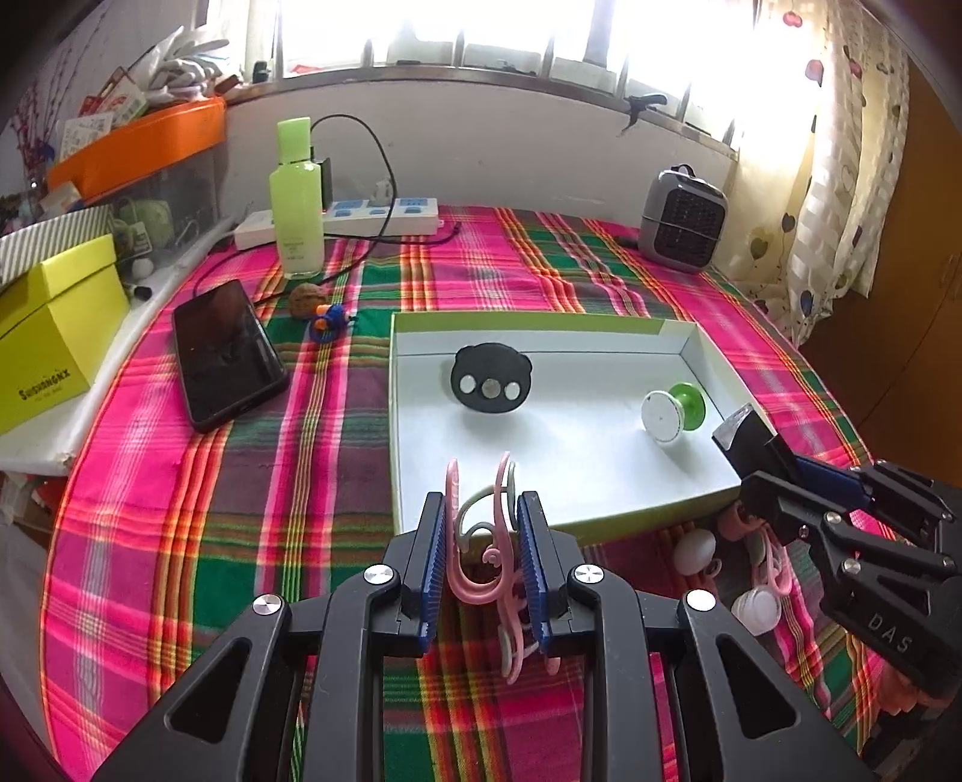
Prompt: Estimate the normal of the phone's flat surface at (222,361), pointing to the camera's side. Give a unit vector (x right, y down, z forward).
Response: x=0.14, y=-0.65, z=-0.74

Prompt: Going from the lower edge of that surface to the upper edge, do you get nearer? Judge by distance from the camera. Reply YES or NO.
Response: NO

